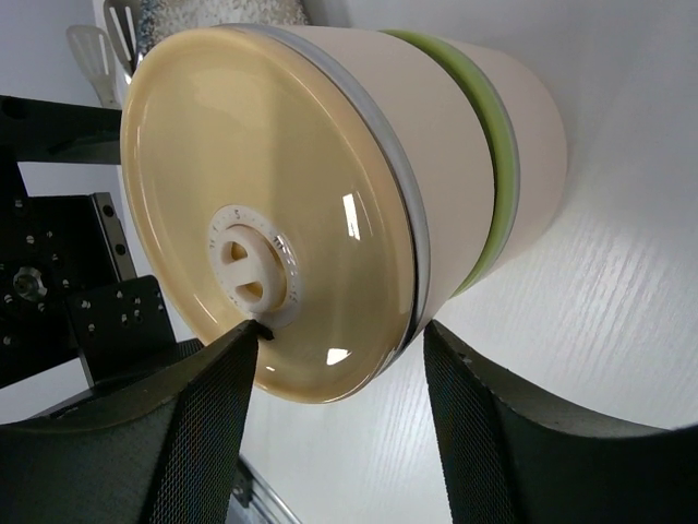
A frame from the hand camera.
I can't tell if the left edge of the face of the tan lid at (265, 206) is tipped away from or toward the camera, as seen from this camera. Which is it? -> away
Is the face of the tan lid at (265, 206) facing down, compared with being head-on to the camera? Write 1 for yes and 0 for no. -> 1
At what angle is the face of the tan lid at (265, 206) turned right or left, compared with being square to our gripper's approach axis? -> 39 degrees left
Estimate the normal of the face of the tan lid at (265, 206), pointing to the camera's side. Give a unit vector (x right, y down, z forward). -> [-0.60, 0.40, -0.69]
